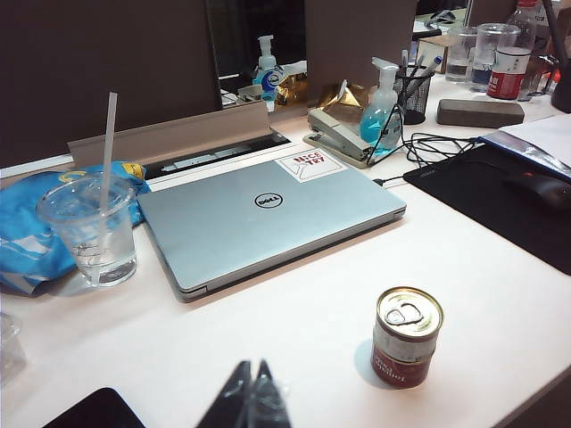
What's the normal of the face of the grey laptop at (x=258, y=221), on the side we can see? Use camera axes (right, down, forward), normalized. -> [-0.03, -0.82, -0.57]
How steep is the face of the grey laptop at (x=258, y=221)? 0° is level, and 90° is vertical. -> 0°
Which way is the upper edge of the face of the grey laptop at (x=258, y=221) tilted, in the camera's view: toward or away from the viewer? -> away
